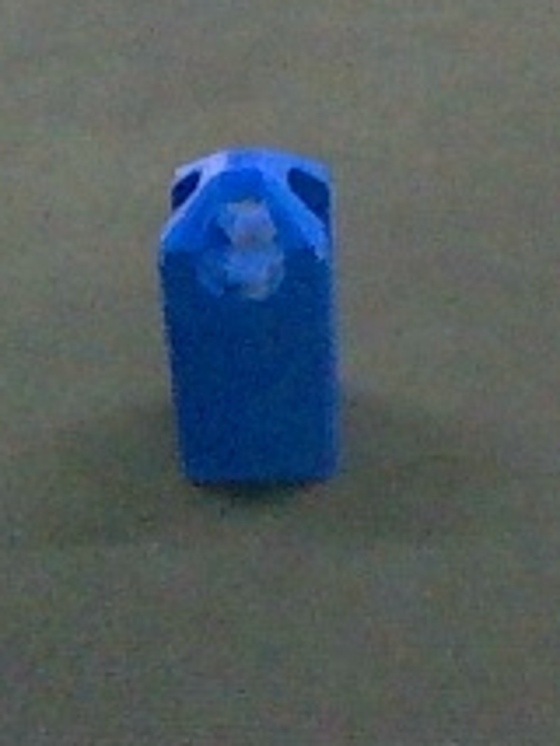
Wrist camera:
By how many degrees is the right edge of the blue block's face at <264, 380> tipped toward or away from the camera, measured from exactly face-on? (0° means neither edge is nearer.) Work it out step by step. Normal (right, down, forward): x=-0.02, y=0.60, z=-0.80
Result: 2 degrees toward the camera
